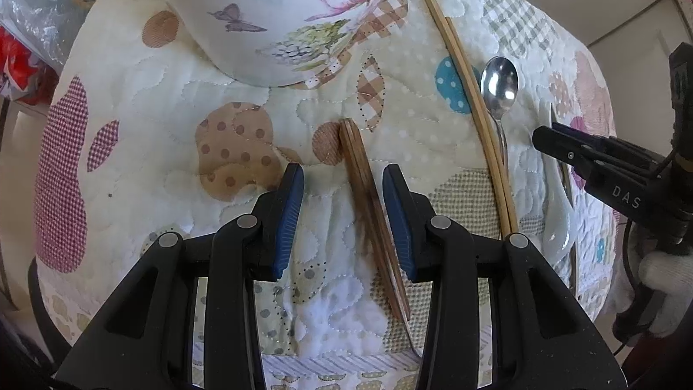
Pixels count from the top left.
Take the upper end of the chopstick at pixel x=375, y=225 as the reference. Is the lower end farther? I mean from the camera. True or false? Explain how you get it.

Ends: lower x=407, y=328; upper x=343, y=119
Axis, upper to lower (right, down, forward): (0.29, 0.95, 0.12)
Result: True.

